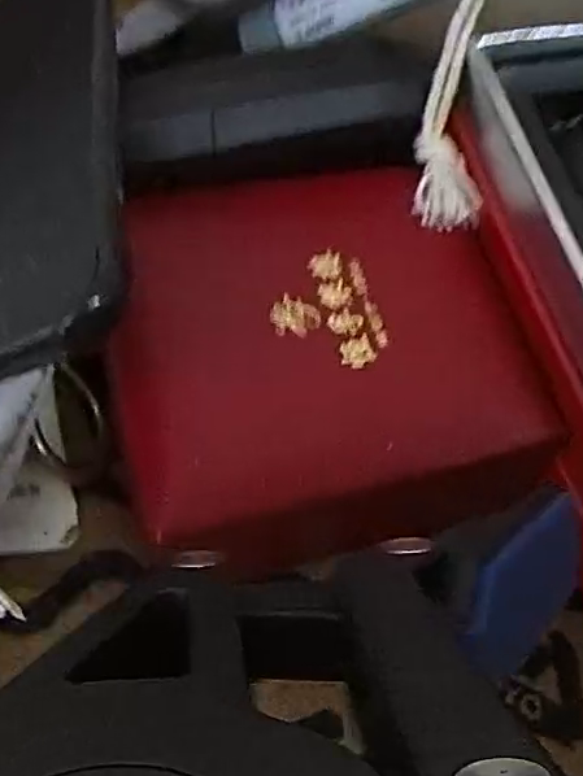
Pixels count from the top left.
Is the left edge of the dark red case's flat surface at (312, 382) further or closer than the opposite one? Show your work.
Normal (right, down, forward): x=0.15, y=-0.47, z=-0.87
Result: Closer.
